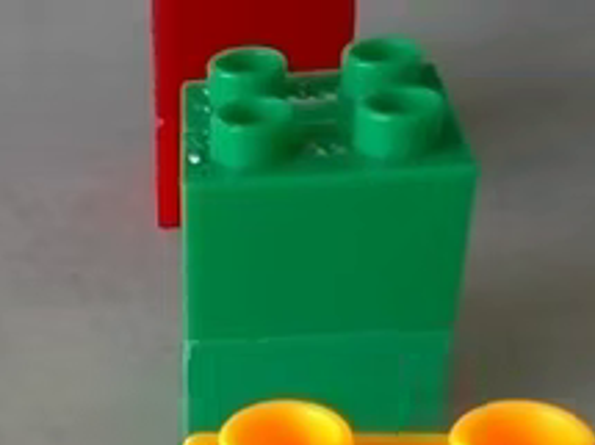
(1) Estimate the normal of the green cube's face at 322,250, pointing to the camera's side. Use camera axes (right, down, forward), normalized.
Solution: (0.11, 0.36, -0.93)
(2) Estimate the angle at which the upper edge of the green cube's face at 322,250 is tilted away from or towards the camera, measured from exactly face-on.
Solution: towards by 23°
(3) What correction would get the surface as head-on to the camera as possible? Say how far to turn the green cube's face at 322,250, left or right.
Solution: turn it left by 8°
